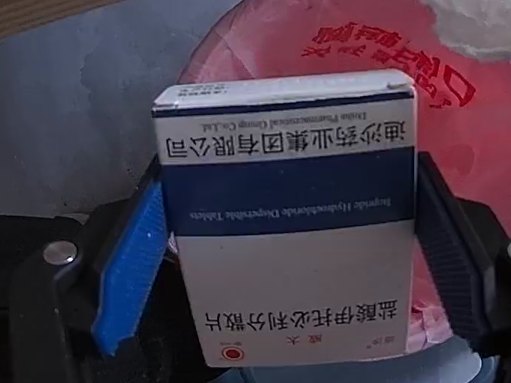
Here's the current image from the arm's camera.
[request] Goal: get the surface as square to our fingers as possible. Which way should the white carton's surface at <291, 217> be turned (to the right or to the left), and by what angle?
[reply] Turn it 2° left.
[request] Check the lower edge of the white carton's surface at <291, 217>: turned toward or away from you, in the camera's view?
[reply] Away.
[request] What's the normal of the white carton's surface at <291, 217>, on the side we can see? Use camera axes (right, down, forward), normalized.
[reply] x=-0.03, y=0.44, z=-0.90
